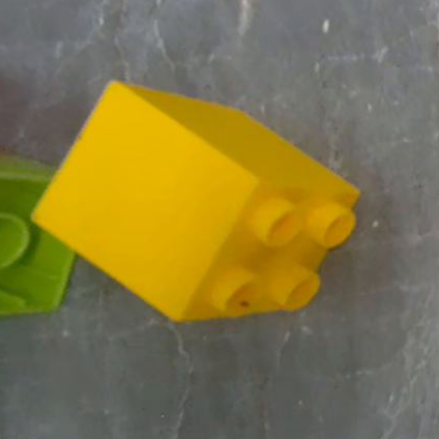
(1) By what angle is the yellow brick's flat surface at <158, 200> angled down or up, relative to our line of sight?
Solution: Up by 4 degrees.
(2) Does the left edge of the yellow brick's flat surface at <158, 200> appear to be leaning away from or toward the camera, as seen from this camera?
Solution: Away.
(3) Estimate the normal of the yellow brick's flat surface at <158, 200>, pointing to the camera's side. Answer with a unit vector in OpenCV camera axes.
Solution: [-0.68, -0.03, -0.74]
